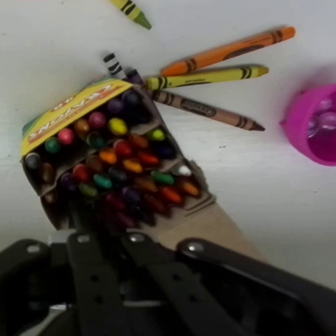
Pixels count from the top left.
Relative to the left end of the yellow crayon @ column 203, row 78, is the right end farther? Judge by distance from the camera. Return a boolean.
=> true
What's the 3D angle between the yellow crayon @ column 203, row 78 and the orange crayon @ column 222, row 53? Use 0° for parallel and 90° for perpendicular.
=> 11 deg
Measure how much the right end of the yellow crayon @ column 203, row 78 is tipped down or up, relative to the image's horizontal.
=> 7 deg up
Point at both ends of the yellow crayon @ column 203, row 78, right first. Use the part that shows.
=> column 268, row 69 and column 146, row 85
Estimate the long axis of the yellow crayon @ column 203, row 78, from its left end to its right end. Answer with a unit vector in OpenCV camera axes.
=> (0.94, -0.11, 0.32)
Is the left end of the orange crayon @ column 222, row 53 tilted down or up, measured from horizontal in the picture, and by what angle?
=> 18 deg down
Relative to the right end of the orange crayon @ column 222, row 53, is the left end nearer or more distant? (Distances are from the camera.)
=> nearer
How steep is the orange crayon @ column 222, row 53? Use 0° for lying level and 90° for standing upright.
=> 0 deg
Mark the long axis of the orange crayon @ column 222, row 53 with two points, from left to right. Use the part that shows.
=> column 161, row 73 and column 295, row 30
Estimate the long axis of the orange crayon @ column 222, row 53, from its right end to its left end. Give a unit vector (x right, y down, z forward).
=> (-0.93, 0.29, -0.24)
